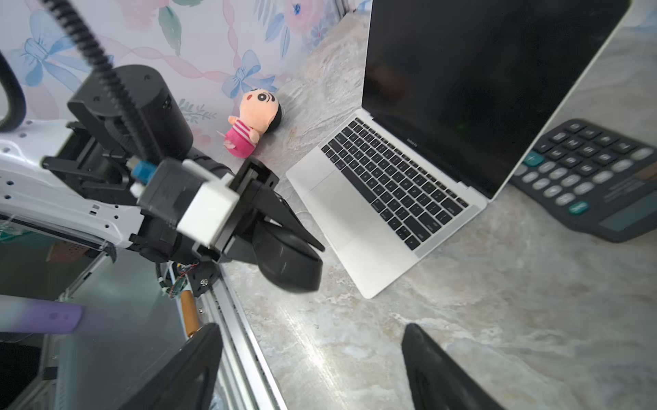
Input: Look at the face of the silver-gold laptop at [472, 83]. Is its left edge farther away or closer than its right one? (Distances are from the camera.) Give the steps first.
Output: Normal (right, down, forward): x=-0.83, y=0.45, z=-0.33
Result: Farther away
